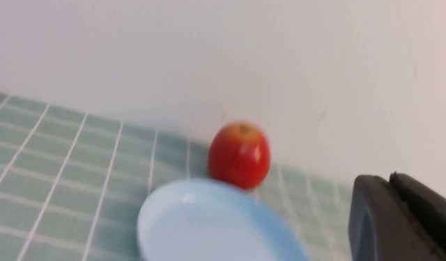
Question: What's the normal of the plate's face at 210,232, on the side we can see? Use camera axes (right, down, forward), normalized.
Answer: [0.38, -0.81, -0.45]

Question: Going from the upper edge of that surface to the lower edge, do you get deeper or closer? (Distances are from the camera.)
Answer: closer

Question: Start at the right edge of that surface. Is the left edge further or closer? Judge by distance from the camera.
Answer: closer

